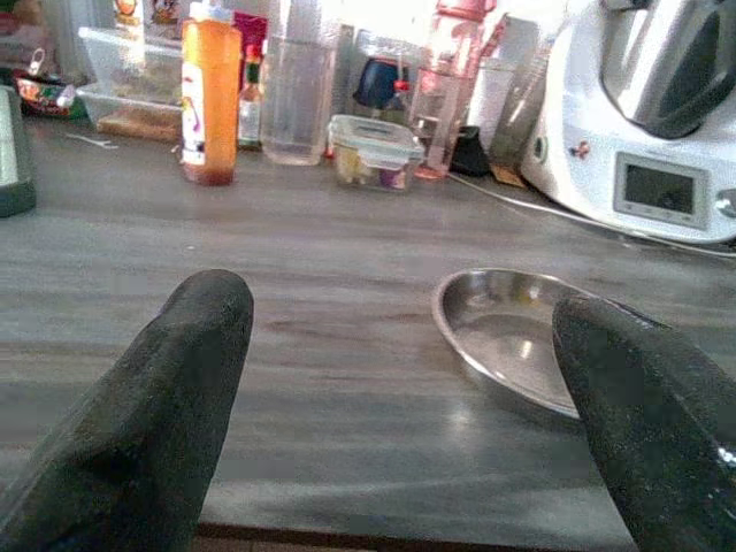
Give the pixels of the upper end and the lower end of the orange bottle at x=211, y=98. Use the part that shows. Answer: x=215, y=2 and x=207, y=185
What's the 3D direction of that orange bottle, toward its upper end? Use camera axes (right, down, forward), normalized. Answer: x=0.19, y=-0.88, z=-0.45
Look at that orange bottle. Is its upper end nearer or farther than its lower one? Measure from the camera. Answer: Nearer
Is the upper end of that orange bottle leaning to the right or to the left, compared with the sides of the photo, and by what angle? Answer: To the right by 2 deg
